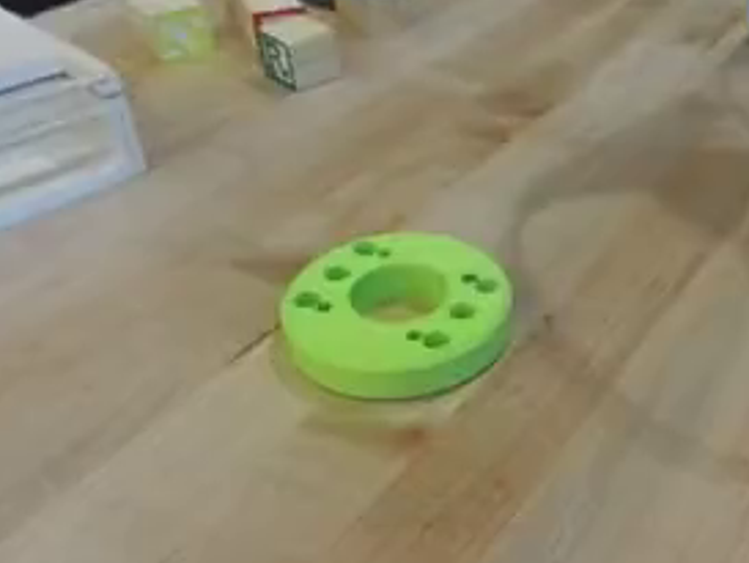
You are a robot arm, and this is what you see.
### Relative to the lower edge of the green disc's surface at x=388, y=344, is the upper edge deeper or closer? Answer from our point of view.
Deeper

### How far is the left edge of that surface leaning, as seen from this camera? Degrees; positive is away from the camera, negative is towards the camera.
10

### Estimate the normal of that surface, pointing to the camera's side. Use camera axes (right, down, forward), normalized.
(-0.11, -0.78, -0.62)

